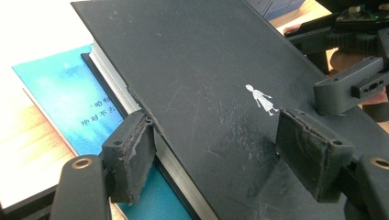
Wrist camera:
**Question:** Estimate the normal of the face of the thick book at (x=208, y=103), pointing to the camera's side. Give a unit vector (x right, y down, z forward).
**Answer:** x=0.28, y=-0.48, z=-0.83

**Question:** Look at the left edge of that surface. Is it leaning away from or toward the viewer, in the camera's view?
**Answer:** toward

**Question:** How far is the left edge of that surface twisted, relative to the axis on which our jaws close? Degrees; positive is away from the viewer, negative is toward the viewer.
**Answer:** -16

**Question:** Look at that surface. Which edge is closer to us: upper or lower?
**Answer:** lower

